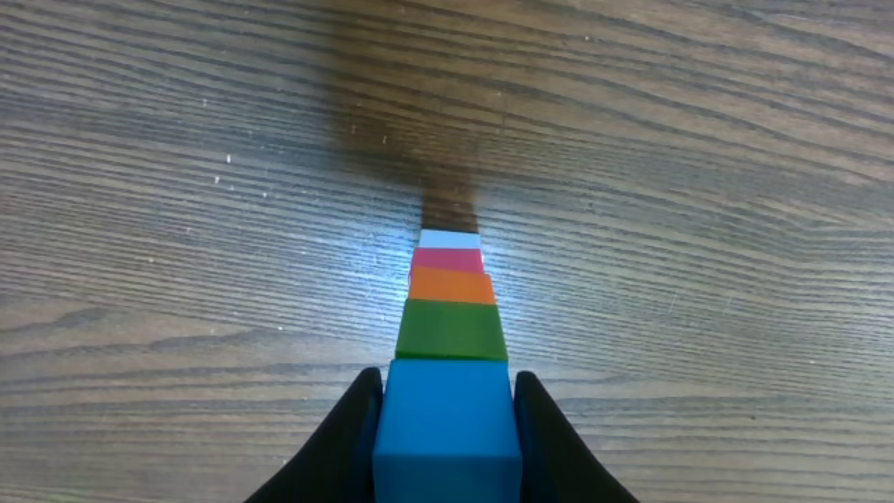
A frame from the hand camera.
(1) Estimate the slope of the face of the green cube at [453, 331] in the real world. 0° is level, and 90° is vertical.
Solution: 88 degrees
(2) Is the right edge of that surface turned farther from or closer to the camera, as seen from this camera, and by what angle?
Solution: 4 degrees farther from the camera
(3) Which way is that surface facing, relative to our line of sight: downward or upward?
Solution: Upward
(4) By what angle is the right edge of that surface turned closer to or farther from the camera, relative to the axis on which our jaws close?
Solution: 0 degrees
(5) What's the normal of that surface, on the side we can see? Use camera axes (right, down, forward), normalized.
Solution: [0.03, -0.95, -0.30]
